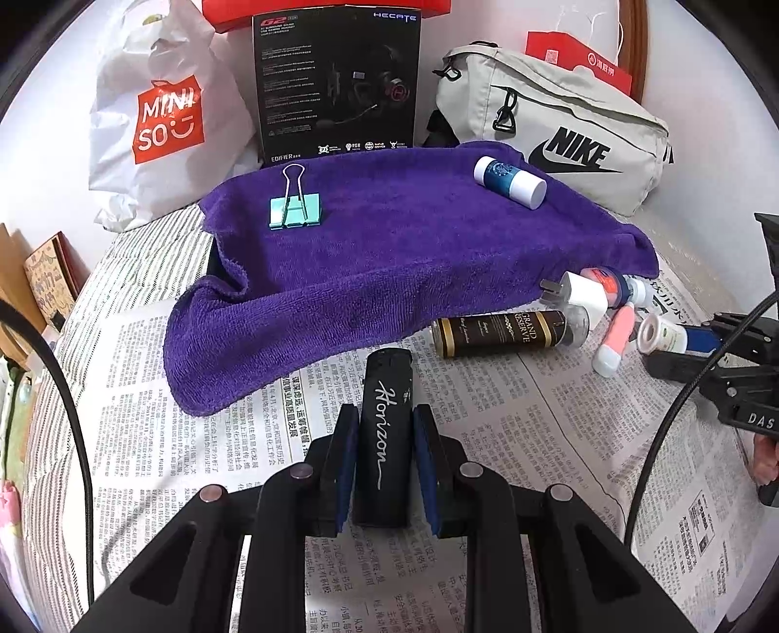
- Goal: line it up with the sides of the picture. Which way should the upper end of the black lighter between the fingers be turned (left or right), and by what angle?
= turn it left by 3 degrees
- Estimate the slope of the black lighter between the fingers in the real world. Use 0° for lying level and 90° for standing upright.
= 4 degrees
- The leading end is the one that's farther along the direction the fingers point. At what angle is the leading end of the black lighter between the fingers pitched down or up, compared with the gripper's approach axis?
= up by 41 degrees
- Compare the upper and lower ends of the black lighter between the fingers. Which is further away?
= upper
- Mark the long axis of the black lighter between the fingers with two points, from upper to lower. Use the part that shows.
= (391,347) and (381,527)
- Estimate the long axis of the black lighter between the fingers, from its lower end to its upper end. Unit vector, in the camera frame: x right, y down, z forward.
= (0.05, -0.79, 0.62)
